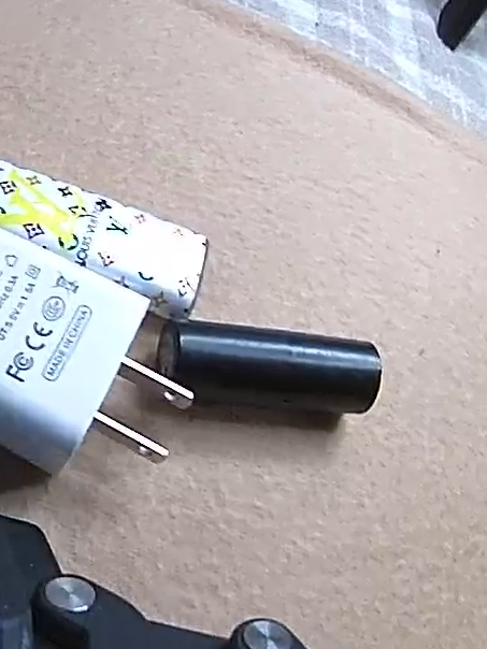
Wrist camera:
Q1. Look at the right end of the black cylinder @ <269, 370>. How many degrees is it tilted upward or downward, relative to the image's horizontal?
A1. down by 9°

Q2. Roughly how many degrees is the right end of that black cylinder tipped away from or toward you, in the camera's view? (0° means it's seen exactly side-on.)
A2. away by 27°

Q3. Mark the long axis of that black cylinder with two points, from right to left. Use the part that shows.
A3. <379, 388> and <158, 351>

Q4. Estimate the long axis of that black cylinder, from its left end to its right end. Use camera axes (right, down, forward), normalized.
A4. (0.91, 0.16, 0.39)

